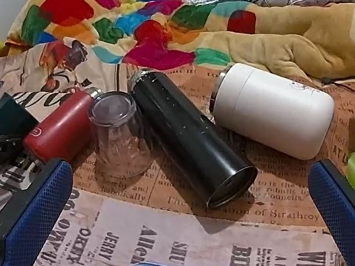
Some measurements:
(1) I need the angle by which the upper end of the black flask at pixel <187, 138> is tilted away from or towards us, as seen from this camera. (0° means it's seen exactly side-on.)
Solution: 38° away.
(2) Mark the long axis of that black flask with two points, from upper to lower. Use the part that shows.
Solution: <137, 76> and <239, 197>
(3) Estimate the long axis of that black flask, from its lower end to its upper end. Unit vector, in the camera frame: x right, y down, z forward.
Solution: x=-0.50, y=-0.62, z=0.60
